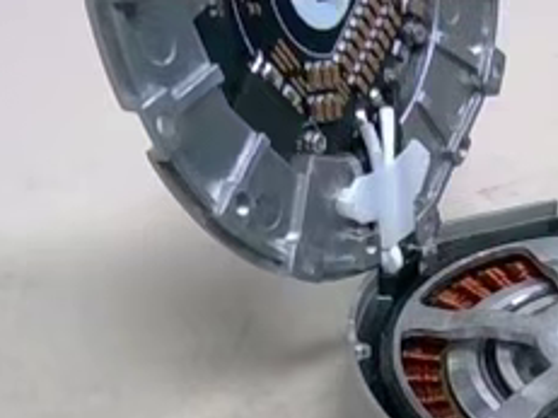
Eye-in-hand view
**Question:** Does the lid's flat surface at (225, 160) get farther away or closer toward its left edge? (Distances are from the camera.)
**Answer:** closer

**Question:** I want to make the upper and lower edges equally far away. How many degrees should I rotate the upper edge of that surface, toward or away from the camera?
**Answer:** turn it 6° toward the camera

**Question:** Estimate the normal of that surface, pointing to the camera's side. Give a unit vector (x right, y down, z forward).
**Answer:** [0.74, -0.04, -0.67]

